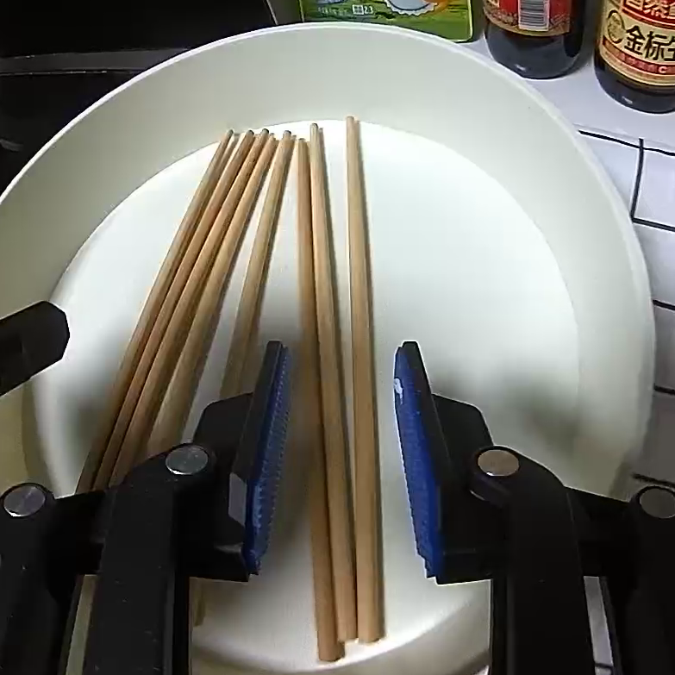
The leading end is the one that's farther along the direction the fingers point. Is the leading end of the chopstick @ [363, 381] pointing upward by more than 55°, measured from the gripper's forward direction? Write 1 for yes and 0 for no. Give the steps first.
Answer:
Ends: upper [353, 115]; lower [370, 642]
Axis, lower to upper (right, down, forward): (-0.01, -0.92, 0.38)
Fingers: (0.00, -0.43, 0.90)
Result: 0
